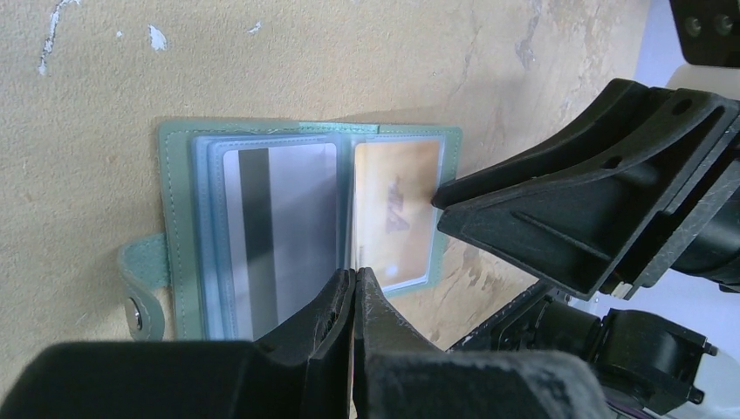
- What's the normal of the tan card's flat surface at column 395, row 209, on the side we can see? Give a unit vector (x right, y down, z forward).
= (0.65, 0.28, -0.71)
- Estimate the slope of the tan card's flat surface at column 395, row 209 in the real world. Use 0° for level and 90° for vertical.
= 4°.
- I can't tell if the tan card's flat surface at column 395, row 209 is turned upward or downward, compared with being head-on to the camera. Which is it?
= Down.
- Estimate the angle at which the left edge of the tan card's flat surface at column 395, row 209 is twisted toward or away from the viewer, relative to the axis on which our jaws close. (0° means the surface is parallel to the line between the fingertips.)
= 41° toward.
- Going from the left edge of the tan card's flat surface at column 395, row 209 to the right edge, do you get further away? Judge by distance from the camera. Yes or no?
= Yes.
